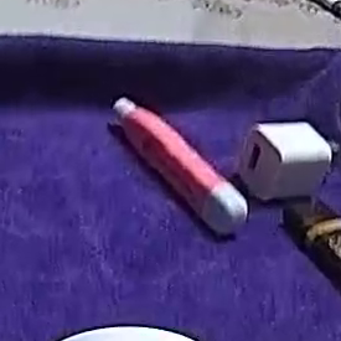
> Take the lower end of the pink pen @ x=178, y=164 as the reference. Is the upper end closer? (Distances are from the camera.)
No
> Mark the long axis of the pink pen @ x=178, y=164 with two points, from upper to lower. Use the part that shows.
x=115, y=102 and x=239, y=227
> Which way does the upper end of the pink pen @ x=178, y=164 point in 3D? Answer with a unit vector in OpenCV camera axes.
[-0.54, -0.56, 0.63]
